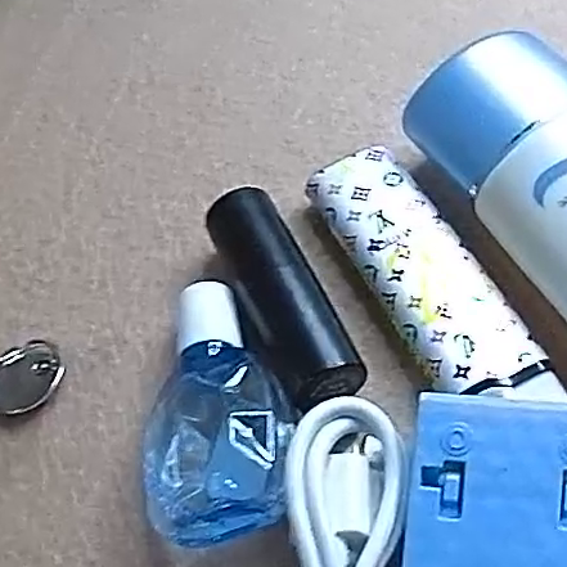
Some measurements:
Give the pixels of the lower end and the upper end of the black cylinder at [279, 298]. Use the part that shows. [331, 404] and [227, 193]
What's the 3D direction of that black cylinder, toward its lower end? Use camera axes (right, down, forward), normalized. [0.38, 0.76, -0.53]
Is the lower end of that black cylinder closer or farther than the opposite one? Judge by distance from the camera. closer
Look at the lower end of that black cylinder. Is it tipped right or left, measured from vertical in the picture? right
